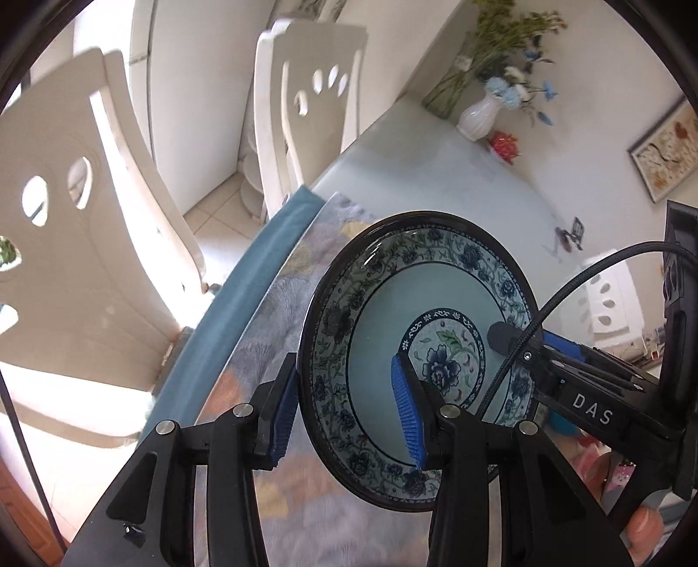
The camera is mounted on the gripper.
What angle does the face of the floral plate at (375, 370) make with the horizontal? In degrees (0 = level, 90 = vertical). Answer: 8°
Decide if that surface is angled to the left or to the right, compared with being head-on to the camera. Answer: to the right
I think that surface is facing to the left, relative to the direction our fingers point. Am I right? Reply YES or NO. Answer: NO
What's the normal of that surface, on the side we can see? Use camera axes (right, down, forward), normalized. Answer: (0.34, -0.33, -0.88)
